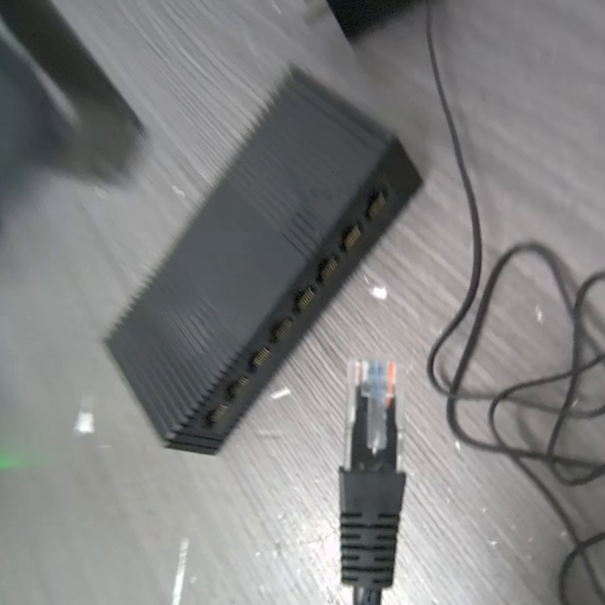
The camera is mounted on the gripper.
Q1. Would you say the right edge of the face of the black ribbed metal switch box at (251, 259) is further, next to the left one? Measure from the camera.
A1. No

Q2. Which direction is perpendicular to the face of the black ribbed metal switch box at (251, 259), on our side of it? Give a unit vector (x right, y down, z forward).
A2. [-0.56, -0.34, -0.76]

